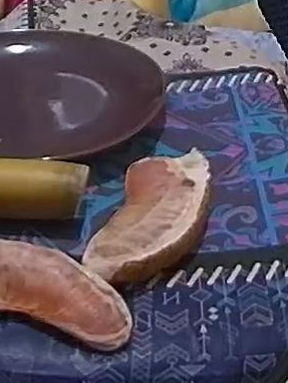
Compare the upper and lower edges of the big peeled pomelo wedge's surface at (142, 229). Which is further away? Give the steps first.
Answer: Normal (right, down, forward): [-0.22, -0.79, -0.57]
Result: upper
